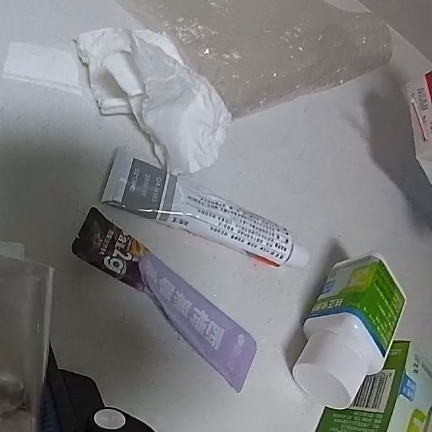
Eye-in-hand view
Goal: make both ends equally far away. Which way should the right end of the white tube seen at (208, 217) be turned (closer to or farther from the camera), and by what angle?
Turn it closer to the camera by 15°.

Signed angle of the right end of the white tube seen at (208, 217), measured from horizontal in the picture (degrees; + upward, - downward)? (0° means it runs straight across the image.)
-23

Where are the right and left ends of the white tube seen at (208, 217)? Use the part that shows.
(306, 262) and (105, 177)

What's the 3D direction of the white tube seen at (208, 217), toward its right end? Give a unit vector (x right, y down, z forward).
[0.90, 0.35, 0.26]

